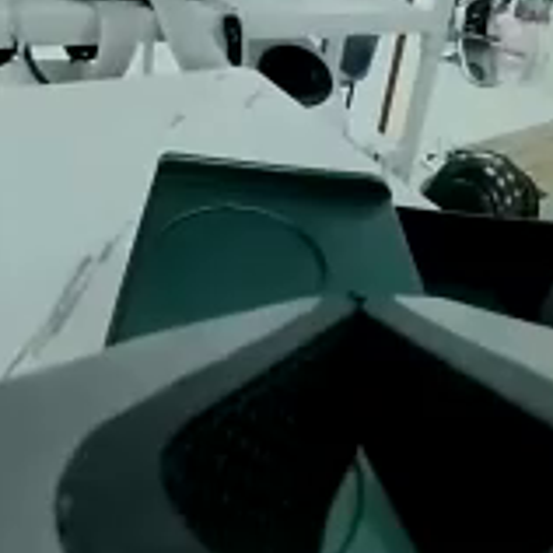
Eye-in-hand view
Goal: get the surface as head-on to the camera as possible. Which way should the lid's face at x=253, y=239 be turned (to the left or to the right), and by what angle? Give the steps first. Normal (right, down, forward): [0.15, -0.68, -0.71]
Result: turn it 11° left
